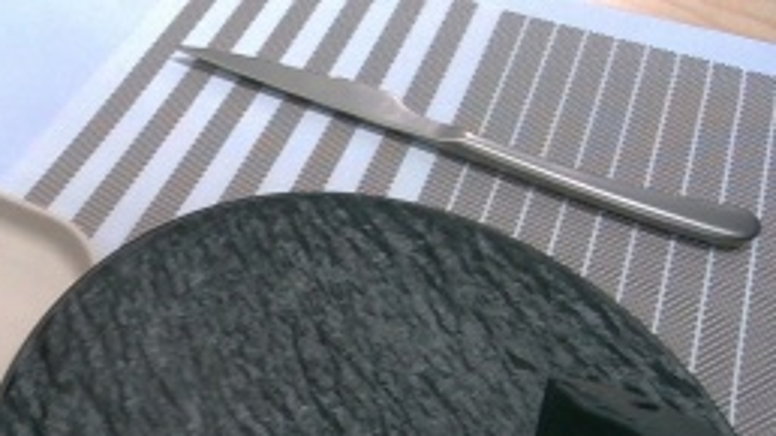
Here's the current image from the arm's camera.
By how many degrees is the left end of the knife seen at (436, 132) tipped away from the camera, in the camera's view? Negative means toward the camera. 5
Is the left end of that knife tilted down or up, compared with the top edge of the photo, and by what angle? 20° up
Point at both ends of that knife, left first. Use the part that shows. (183, 43) and (748, 243)
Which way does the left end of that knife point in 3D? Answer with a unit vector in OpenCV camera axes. x=-0.91, y=-0.41, z=0.08
